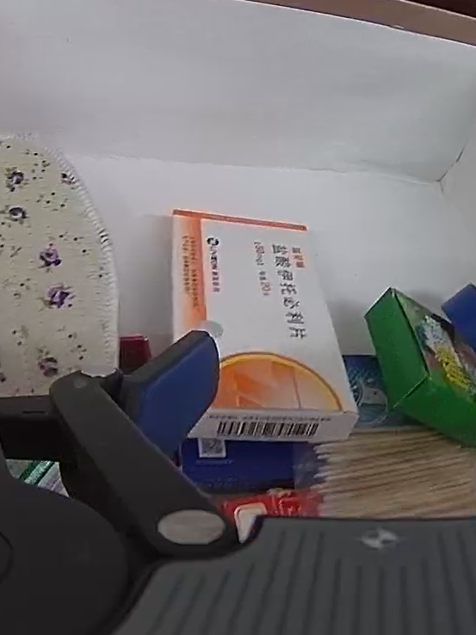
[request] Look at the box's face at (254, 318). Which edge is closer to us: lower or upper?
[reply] The lower edge
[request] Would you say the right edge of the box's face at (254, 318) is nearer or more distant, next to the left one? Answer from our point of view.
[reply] More distant
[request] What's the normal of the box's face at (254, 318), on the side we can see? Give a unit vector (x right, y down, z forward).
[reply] x=0.18, y=-0.70, z=-0.69
